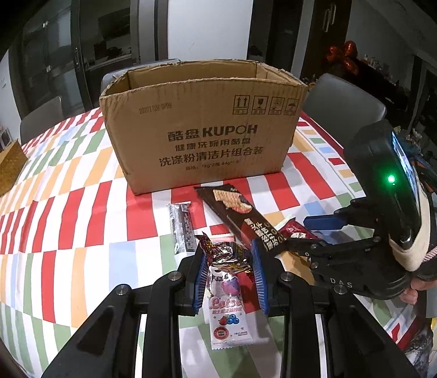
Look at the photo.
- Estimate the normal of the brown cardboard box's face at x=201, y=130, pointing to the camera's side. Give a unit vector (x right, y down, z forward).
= x=0.23, y=0.76, z=-0.61
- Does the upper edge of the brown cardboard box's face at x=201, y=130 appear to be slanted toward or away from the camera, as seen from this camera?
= toward the camera
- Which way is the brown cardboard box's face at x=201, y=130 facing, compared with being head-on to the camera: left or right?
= right
